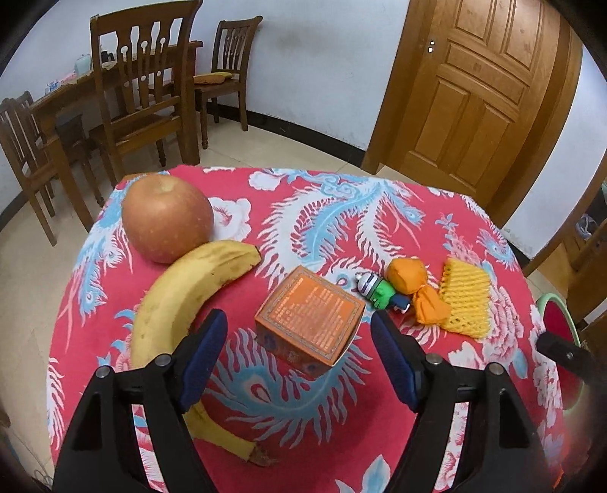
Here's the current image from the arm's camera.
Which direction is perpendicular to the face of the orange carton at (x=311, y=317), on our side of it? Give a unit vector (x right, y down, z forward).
x=0.15, y=-0.63, z=-0.76
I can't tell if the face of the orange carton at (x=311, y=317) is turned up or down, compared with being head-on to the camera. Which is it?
up
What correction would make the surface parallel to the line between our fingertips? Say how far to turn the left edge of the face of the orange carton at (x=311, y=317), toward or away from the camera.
turn it away from the camera by 7 degrees
